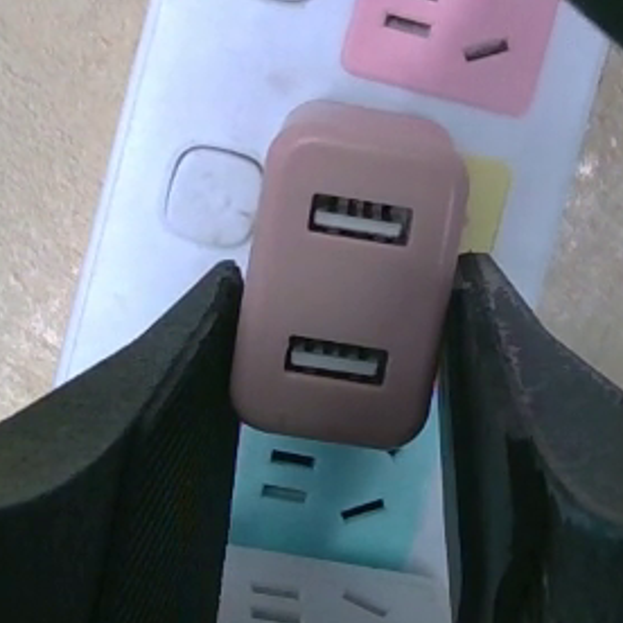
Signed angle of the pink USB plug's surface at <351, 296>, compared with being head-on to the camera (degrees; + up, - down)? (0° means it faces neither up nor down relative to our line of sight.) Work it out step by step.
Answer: Normal (right, down, forward): (-0.04, 0.31, -0.95)
Result: -17
